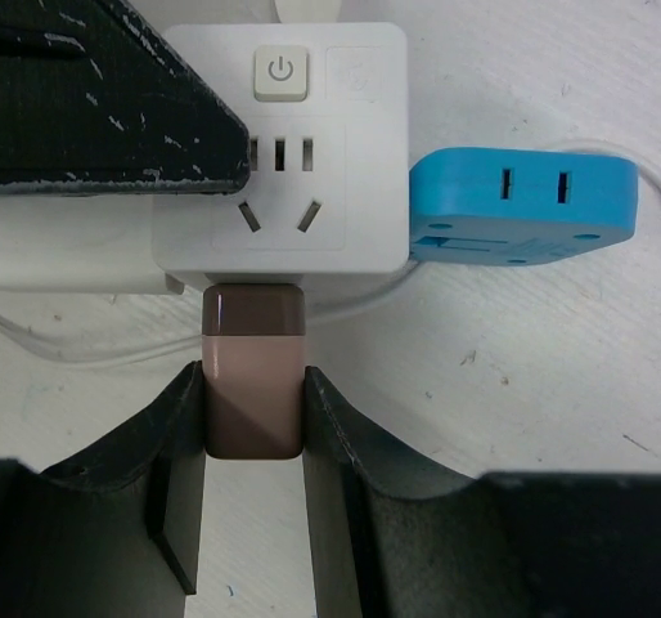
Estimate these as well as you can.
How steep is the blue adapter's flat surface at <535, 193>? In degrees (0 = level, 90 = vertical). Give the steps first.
Normal (right, down, forward): (-0.02, 0.05, -1.00)
Up: (-0.09, 0.11, -0.99)
Result: 6°

